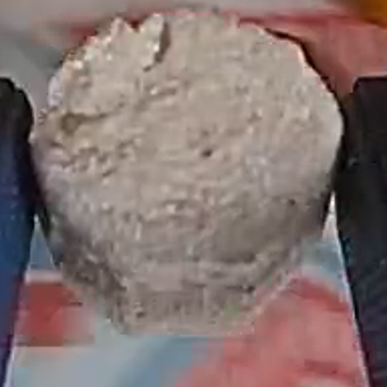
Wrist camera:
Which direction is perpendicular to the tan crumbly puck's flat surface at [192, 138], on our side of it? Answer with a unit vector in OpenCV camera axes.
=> x=0.09, y=-0.34, z=-0.93
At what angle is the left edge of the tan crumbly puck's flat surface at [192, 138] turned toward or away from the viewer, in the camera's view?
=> Toward the viewer by 6°.
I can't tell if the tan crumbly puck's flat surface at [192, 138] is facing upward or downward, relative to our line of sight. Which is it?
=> Upward.
